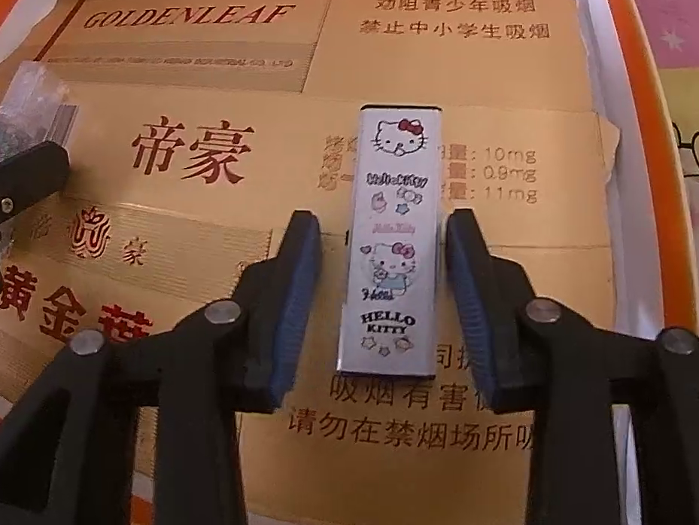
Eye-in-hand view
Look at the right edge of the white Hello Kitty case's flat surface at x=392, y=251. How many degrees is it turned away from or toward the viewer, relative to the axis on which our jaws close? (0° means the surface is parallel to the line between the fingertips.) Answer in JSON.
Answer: {"direction": "toward", "degrees": 5}
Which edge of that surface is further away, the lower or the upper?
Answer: upper
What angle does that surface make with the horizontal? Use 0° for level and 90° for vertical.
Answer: 4°
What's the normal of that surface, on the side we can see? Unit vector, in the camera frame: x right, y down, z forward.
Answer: x=-0.16, y=-0.21, z=-0.96
